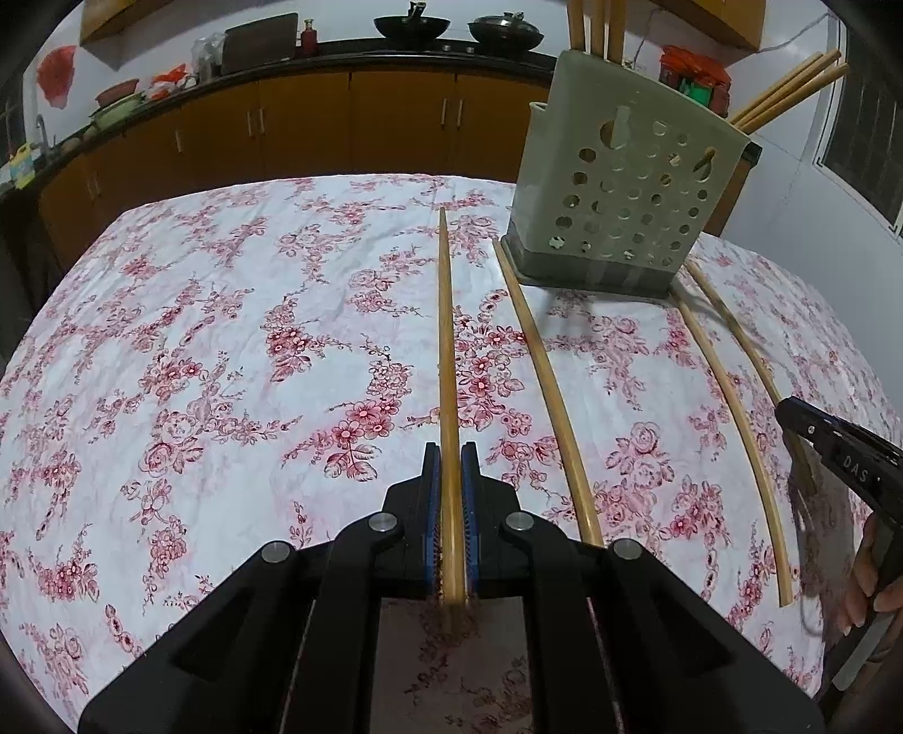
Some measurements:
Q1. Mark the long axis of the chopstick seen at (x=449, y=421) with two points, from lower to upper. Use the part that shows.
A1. (x=455, y=631) and (x=443, y=208)

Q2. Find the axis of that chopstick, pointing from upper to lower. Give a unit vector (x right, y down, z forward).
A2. (0.03, 0.72, -0.69)

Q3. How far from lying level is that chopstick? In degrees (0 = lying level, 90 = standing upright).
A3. 6 deg.

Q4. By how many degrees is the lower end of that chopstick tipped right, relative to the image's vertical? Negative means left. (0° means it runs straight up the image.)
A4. 2

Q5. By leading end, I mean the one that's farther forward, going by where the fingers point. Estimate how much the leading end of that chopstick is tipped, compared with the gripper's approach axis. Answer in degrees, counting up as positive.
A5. 31

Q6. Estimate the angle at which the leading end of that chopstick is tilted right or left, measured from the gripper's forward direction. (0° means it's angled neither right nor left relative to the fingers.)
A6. Left by 2 deg.

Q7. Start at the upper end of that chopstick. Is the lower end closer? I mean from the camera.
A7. Yes.

